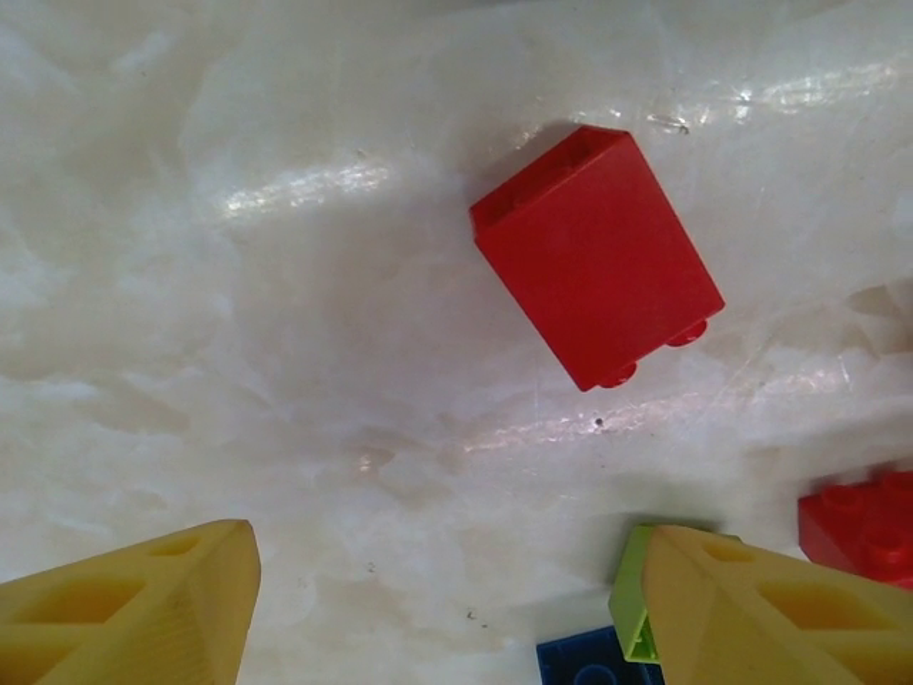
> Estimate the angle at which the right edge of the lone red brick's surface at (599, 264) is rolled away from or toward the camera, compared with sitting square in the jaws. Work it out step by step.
Normal (right, down, forward): x=0.00, y=0.38, z=-0.92
Line between the fingertips: x=1.00, y=0.01, z=0.01
Result: 0 deg
